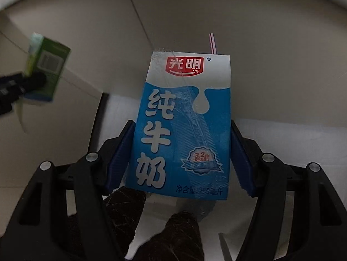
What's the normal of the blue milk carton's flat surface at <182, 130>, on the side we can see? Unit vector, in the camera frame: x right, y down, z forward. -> [-0.10, -0.18, -0.98]
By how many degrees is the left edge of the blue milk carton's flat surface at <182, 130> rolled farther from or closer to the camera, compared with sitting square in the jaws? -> Farther by 3 degrees.
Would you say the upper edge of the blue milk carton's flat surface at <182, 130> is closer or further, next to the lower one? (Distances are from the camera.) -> Further.
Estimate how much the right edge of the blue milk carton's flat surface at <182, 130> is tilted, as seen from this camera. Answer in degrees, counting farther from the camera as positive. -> -3
